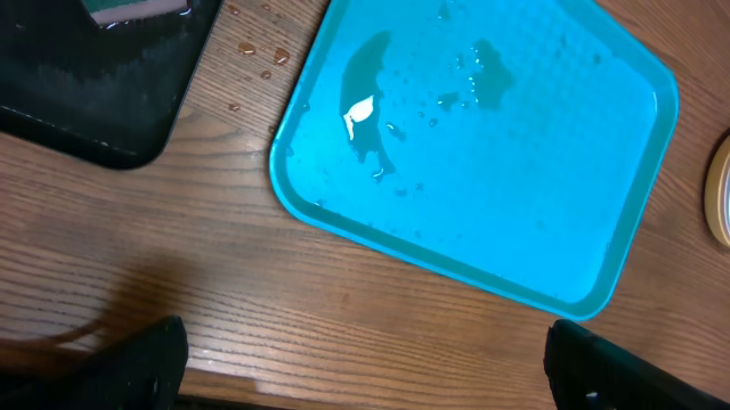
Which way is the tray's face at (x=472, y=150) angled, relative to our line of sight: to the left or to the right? To the right.
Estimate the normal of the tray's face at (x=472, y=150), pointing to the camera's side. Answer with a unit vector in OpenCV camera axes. x=0.36, y=0.13, z=-0.92
